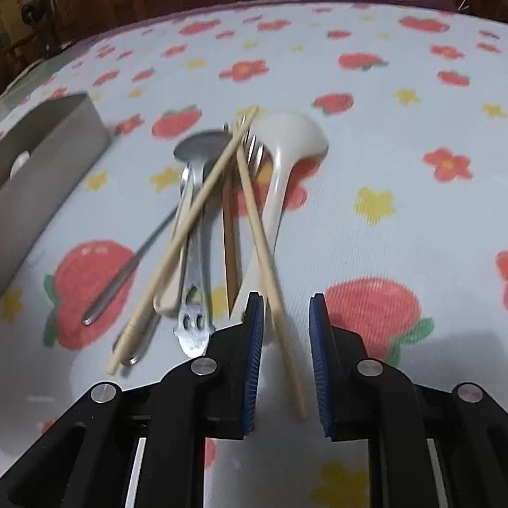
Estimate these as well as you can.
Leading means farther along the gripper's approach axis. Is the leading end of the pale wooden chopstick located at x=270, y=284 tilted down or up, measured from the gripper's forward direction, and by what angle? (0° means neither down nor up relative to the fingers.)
Up by 40°.
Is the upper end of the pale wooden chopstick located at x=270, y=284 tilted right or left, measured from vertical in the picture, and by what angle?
Left by 14°.
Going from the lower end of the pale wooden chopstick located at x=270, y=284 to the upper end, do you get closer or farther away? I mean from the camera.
Farther away.
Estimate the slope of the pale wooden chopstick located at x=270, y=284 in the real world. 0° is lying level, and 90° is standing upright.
6°.
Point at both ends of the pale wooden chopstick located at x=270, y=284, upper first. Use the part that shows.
x=239, y=148 and x=305, y=419
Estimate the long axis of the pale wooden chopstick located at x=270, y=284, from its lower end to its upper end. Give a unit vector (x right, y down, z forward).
x=-0.18, y=-0.85, z=0.50
